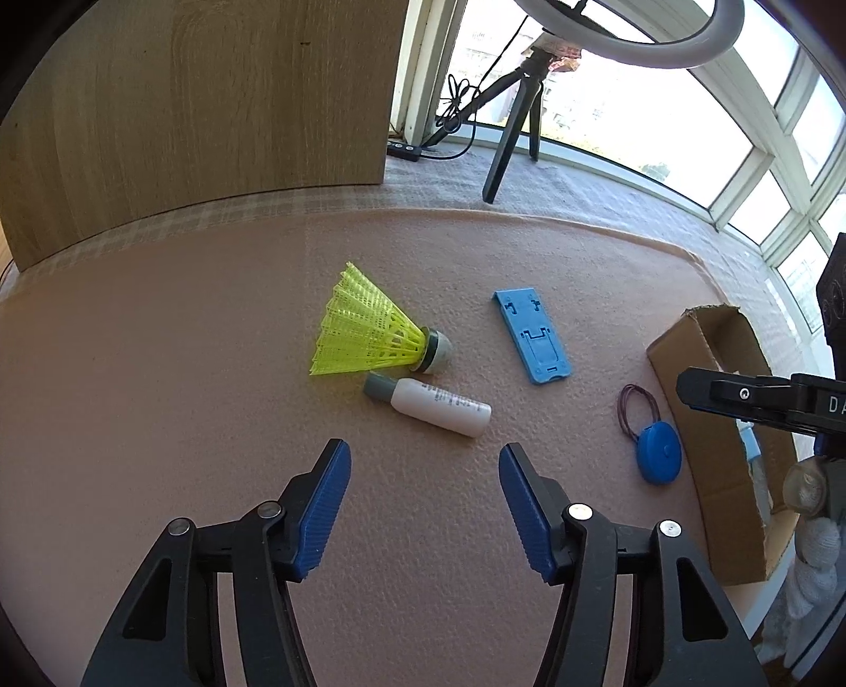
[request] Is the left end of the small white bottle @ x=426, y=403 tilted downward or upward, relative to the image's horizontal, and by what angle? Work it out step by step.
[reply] Ends: left x=365, y=380; right x=488, y=425
Result: up by 20°
